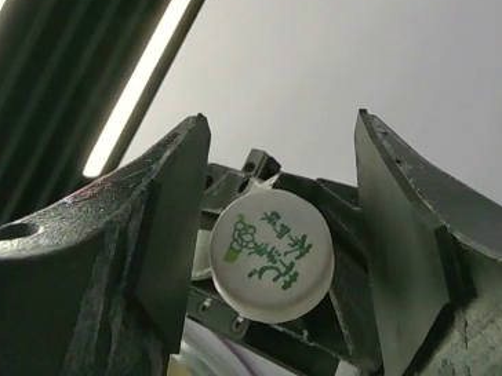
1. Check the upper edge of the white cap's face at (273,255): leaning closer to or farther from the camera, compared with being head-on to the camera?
farther
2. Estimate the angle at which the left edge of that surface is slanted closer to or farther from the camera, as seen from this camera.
farther by 12°
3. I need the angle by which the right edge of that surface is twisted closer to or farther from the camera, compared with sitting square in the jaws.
closer by 11°
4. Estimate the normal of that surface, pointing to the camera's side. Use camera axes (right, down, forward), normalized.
(-0.24, -0.27, -0.93)
